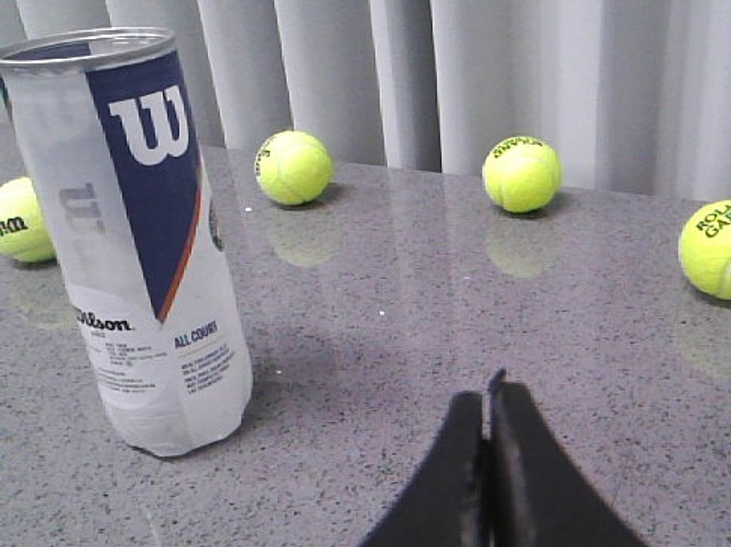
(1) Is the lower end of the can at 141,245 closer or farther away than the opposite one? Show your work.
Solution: Ends: lower 197,448; upper 80,31
Axis, upper to lower (right, down, forward): x=0.08, y=0.83, z=0.55
Result: farther away
